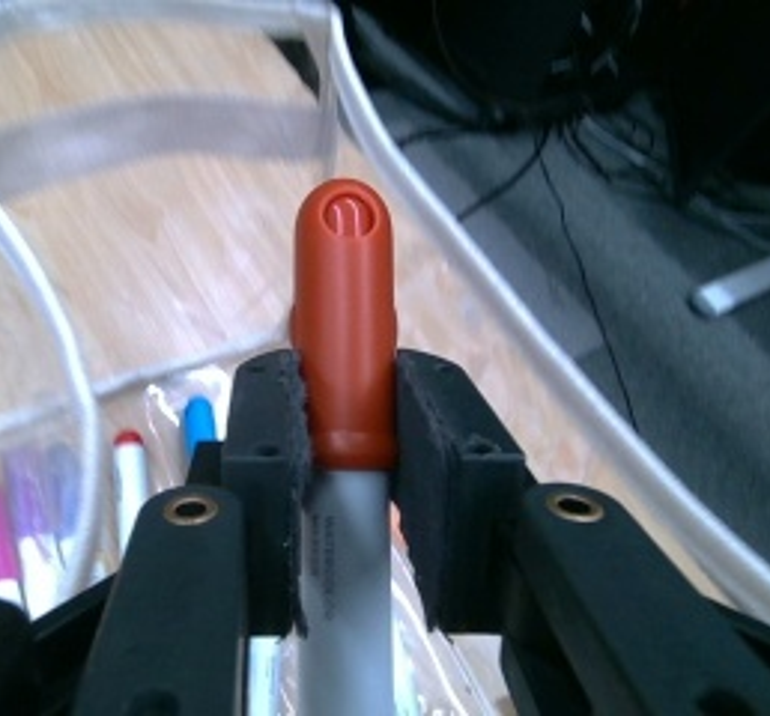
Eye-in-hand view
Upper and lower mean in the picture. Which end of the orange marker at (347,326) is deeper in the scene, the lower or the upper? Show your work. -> Ends: upper (336,179); lower (359,471)
Axis, lower to upper (right, down, forward): [-0.09, -0.97, 0.24]
Result: upper
